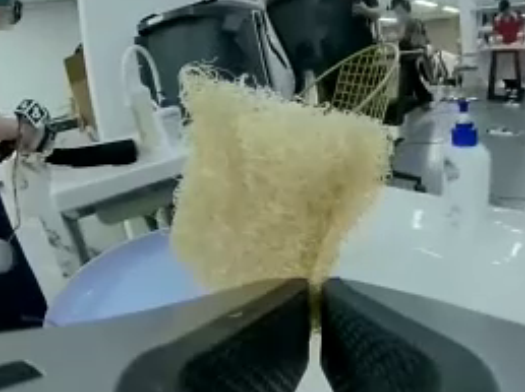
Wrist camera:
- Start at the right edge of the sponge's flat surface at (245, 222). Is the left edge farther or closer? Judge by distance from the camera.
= Farther
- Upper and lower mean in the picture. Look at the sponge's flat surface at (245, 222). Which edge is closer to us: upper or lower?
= Upper
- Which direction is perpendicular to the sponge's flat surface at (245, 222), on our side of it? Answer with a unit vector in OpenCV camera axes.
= (-0.50, 0.32, -0.81)
